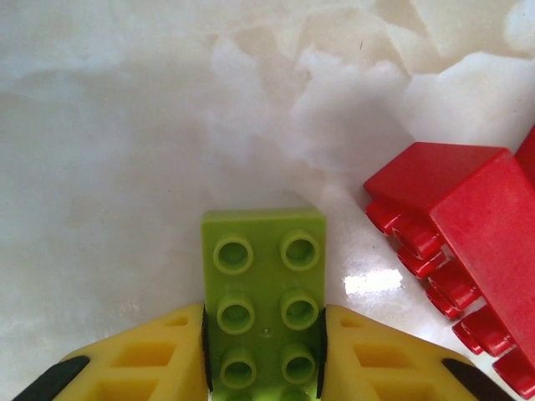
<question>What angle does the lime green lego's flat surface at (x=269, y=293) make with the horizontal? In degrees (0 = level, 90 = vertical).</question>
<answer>2°.</answer>
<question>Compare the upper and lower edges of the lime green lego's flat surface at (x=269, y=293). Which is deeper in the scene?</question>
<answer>The lower edge.</answer>
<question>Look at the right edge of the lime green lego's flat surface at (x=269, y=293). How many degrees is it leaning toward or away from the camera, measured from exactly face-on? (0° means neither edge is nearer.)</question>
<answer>6° away from the camera.</answer>
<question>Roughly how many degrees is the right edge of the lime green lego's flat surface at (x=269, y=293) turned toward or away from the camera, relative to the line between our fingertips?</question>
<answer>5° away from the camera.</answer>
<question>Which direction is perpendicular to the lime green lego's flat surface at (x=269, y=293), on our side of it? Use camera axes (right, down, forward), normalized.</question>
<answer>(0.09, 0.18, -0.98)</answer>
